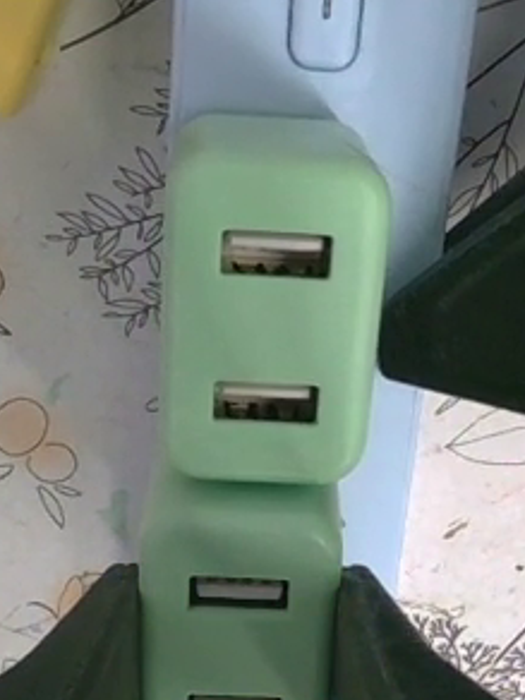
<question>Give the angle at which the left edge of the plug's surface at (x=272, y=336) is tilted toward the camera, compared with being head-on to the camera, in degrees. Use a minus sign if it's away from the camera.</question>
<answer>1</answer>
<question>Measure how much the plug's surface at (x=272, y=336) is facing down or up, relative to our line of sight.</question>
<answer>down by 17 deg</answer>
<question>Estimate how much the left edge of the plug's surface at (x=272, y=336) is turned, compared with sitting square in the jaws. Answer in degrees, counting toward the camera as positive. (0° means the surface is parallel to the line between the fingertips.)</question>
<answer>0</answer>
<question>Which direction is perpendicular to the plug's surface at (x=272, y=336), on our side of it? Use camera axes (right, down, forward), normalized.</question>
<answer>(0.01, 0.31, -0.95)</answer>
